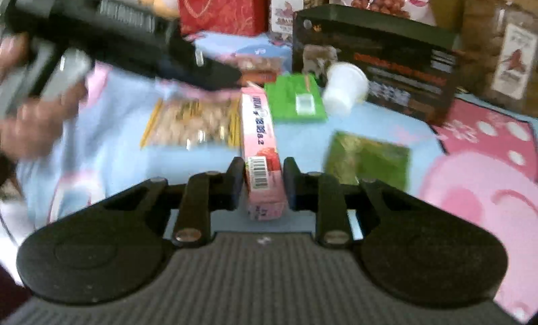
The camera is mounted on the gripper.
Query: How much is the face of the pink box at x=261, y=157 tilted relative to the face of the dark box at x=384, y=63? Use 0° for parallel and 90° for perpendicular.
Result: 81°
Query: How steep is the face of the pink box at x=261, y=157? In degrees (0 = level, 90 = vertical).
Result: 9°
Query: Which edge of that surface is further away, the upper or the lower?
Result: the upper edge
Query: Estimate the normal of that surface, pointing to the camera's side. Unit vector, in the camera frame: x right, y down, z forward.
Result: (0.01, -0.58, -0.82)
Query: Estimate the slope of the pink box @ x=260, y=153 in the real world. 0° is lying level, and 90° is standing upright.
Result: 9°
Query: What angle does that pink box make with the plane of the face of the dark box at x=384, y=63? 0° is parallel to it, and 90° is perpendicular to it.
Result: 46°
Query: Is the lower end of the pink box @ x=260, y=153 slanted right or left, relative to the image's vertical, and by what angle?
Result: right by 7°
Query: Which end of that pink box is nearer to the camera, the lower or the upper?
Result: the lower end
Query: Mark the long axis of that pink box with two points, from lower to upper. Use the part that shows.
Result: x=269, y=219 and x=252, y=86
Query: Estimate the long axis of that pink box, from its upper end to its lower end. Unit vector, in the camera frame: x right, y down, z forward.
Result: (0.12, 0.81, -0.57)
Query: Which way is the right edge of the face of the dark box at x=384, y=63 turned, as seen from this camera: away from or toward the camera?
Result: toward the camera
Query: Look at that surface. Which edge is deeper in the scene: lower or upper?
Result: the lower edge
